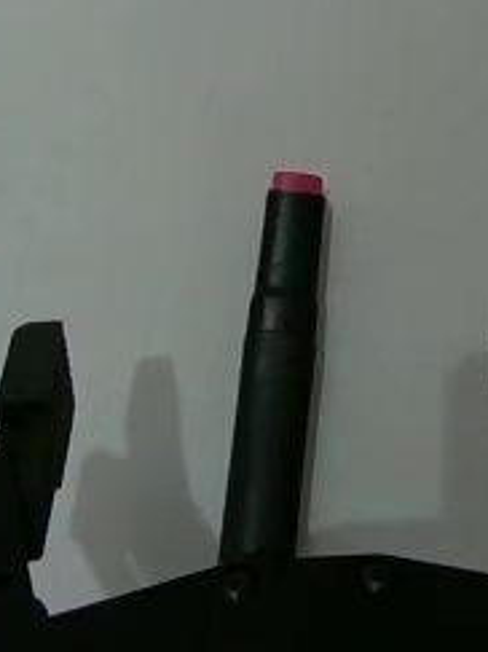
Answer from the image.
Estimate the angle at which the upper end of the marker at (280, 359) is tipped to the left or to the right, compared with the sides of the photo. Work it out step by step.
Ends: upper (299, 171); lower (258, 566)
Result: right by 6°
